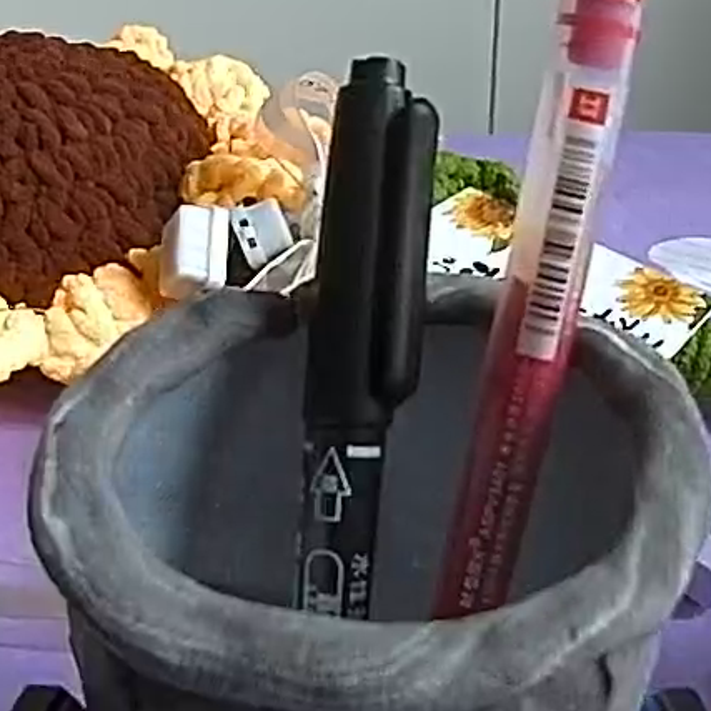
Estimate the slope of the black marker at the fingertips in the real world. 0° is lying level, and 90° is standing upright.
69°.
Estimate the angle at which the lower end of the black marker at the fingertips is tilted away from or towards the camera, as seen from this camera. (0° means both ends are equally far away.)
10° away.
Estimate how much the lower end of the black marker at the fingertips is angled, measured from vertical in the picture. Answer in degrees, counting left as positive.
6
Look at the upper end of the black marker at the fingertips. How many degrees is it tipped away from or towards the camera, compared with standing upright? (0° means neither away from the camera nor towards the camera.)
20° away.
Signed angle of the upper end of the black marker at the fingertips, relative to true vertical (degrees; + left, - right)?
-5
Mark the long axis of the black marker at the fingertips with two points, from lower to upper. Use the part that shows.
(329,616) and (387,57)
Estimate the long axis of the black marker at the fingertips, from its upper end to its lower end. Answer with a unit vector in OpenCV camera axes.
(-0.10, 0.98, 0.18)
